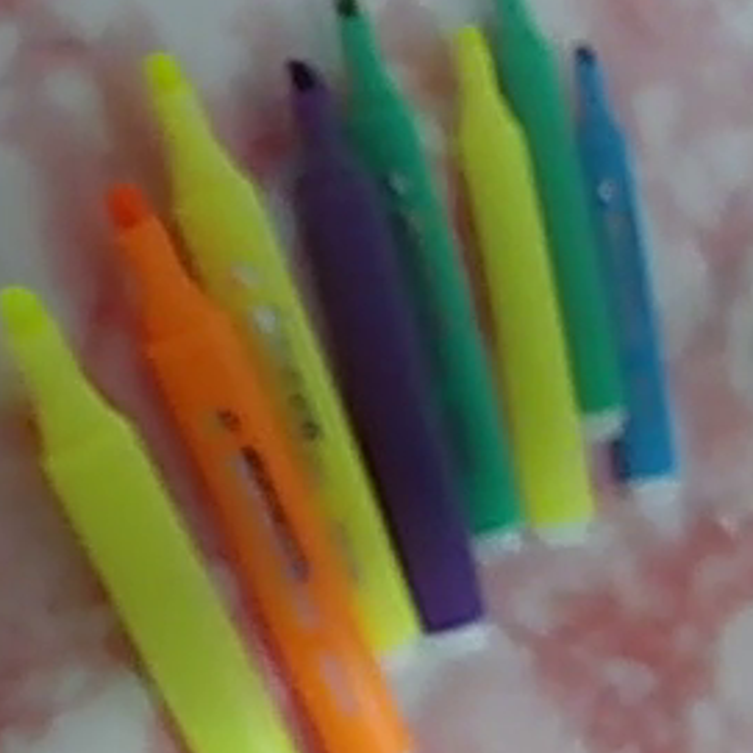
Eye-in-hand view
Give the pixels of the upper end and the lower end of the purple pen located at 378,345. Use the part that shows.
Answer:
293,62 and 454,628
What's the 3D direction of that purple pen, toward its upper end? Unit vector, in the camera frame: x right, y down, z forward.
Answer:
(-0.28, -0.96, -0.07)
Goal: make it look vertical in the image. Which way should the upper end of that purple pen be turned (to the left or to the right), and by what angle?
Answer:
turn it right by 16°
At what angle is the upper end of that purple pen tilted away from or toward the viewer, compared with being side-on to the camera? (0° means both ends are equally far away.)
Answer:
toward by 3°
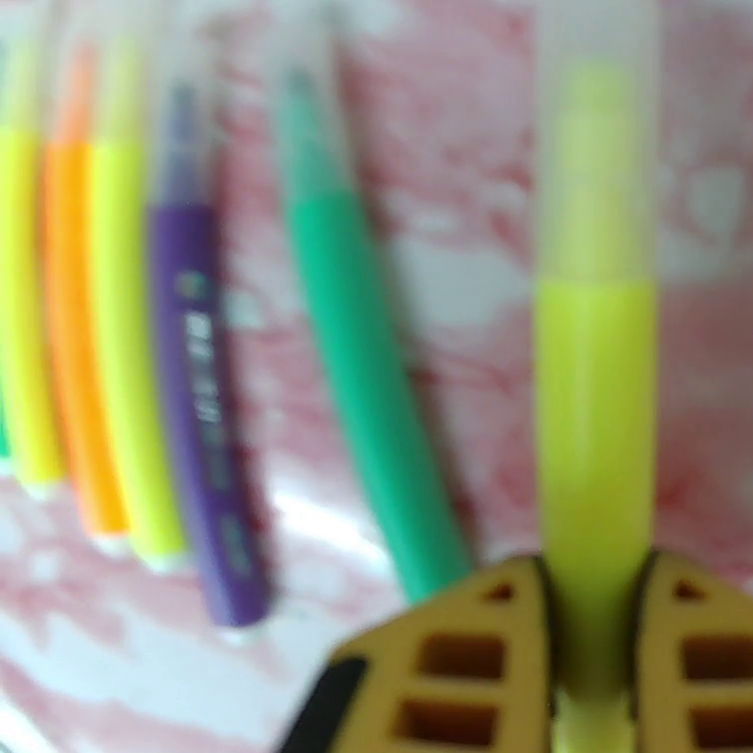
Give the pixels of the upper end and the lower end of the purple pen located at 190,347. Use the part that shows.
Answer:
186,61 and 248,626
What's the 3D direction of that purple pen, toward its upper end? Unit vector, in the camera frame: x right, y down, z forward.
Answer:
(-0.10, -0.99, -0.12)
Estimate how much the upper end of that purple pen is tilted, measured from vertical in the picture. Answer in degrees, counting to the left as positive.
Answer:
6
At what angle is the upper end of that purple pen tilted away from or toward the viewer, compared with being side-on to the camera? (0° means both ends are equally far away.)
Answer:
toward by 4°
